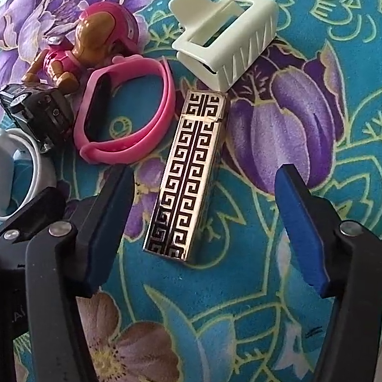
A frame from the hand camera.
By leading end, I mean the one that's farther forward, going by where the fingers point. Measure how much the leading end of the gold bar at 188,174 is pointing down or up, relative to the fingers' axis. 45° up
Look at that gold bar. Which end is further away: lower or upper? upper
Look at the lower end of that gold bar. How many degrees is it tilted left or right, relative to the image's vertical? 14° left
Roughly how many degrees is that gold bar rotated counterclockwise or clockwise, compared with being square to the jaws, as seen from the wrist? 18° clockwise
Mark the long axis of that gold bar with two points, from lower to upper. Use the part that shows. 166,257 and 209,90
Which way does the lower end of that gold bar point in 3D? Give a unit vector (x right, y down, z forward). x=-0.24, y=0.95, z=-0.19
